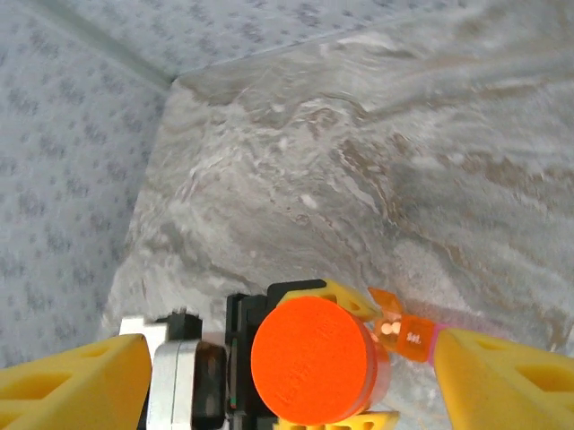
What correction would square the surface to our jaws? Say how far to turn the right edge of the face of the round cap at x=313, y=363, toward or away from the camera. Turn it away from the camera by 16°
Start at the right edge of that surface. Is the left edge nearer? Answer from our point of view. No
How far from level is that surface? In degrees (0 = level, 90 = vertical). 19°
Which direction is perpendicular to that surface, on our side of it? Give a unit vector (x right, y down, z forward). [-0.29, -0.41, -0.87]
